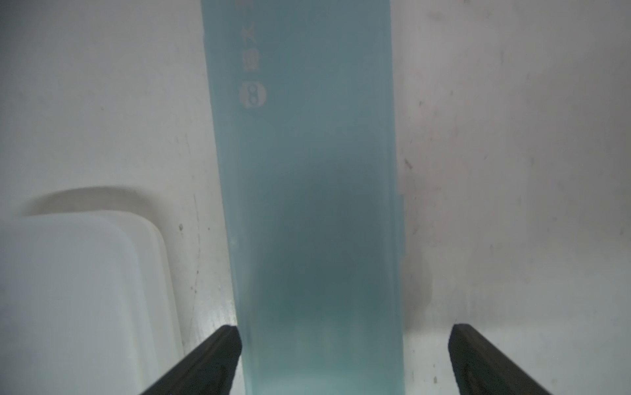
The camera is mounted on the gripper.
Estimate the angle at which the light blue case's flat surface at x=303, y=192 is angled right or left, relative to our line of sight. 5° left
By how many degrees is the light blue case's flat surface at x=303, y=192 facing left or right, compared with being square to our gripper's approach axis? 1° right
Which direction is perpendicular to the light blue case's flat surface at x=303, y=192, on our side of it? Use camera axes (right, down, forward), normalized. (-0.03, 0.09, -1.00)
